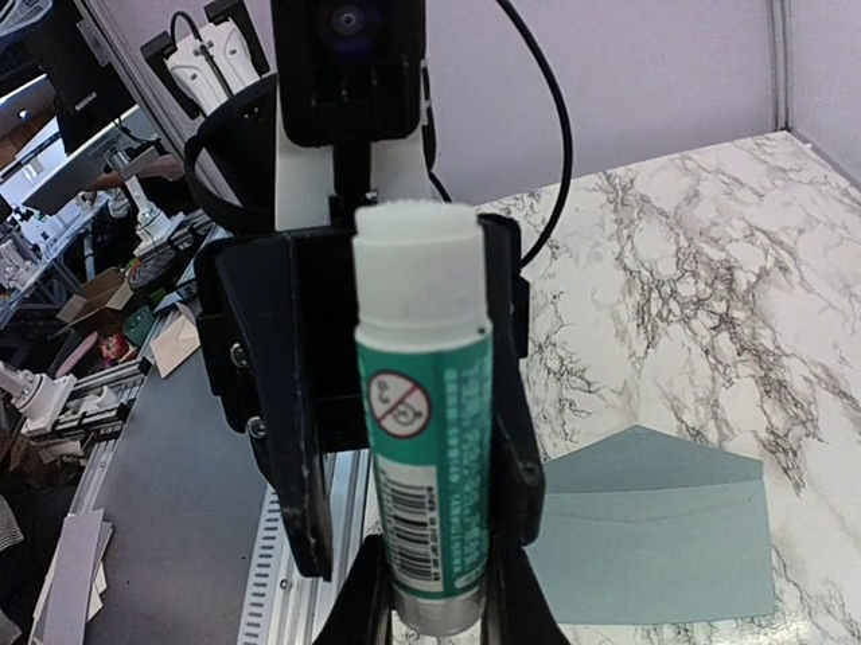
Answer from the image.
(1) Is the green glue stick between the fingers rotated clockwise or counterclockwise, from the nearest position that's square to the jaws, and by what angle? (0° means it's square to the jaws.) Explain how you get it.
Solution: Ends: upper x=416, y=201; lower x=438, y=636
Axis, lower to upper (right, down, forward): (-0.04, -0.95, -0.31)
Fingers: (-0.03, -0.44, 0.90)
Result: 2 degrees counterclockwise
